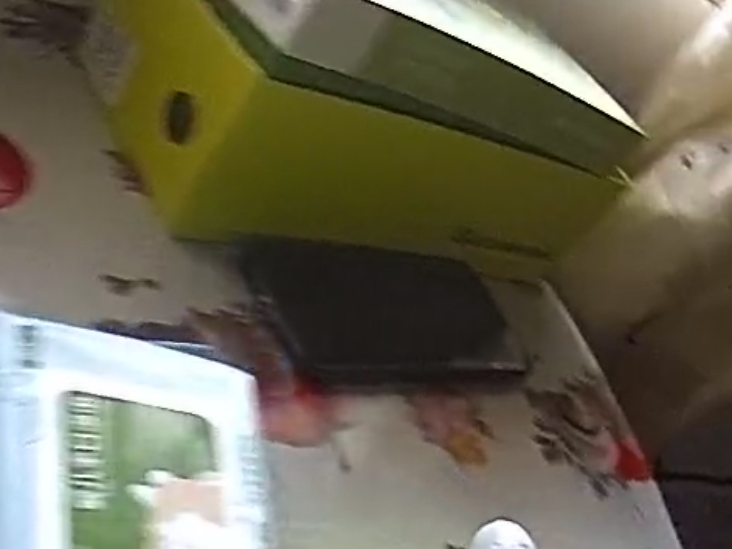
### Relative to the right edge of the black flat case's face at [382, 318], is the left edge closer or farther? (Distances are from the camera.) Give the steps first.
Normal (right, down, forward): [0.53, -0.65, -0.55]
Result: Closer.

